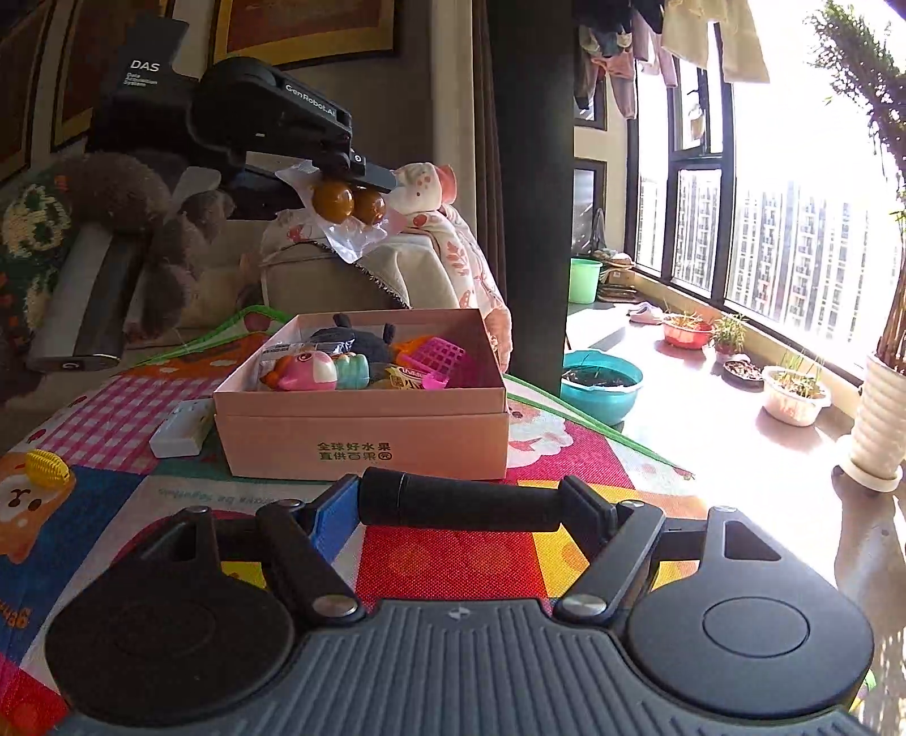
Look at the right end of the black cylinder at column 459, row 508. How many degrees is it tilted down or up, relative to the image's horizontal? Down by 4°
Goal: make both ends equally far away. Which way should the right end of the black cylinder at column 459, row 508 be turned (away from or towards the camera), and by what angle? Turn it away from the camera by 1°
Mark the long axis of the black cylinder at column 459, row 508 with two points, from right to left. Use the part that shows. column 561, row 512 and column 357, row 499
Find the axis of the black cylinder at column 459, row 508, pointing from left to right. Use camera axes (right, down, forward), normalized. (1.00, 0.06, -0.04)
